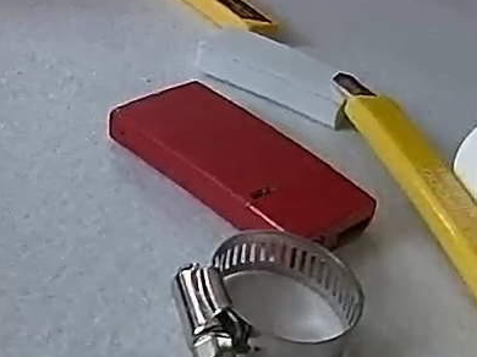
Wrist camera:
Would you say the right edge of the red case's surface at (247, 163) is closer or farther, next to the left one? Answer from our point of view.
Farther
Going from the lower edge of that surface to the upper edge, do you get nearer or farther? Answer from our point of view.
Farther
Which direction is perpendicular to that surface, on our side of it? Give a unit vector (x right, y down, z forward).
(0.17, -0.80, -0.57)
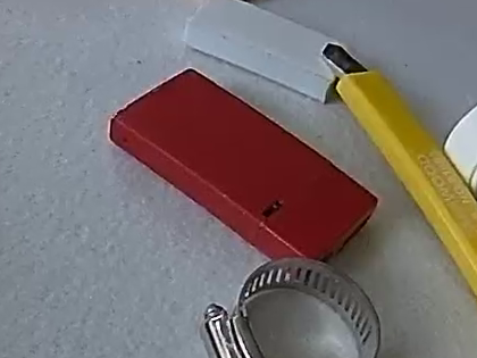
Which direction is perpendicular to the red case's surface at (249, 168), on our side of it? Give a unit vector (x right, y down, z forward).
(0.20, -0.67, -0.72)
